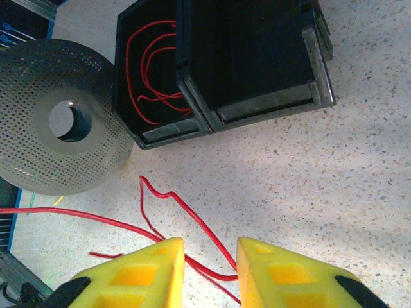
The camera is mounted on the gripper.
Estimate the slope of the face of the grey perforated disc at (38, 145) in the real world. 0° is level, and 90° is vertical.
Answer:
90°.
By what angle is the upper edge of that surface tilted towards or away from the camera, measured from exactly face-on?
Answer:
Towards the camera by 9°.
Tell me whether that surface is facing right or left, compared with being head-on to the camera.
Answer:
Right.
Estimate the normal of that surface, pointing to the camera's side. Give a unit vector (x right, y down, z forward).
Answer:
x=0.76, y=0.17, z=-0.63
